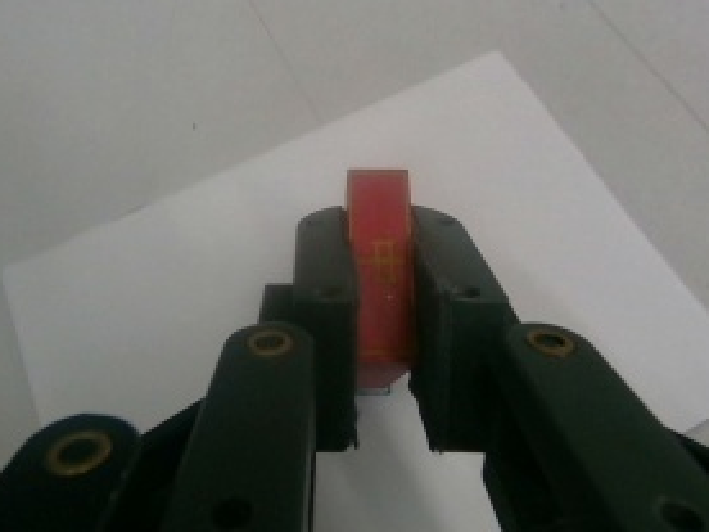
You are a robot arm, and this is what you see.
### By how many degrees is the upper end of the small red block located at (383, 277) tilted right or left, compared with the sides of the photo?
3 degrees left

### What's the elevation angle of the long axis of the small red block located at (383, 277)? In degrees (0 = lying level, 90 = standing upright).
3 degrees

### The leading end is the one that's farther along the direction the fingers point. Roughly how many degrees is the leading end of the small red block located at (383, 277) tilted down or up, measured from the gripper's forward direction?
45 degrees up

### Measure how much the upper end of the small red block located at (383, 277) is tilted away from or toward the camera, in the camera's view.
22 degrees away from the camera

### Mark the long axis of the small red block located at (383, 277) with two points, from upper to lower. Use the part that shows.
(377, 169) and (389, 389)

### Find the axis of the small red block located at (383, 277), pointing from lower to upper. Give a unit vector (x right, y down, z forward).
[-0.03, -0.93, 0.38]

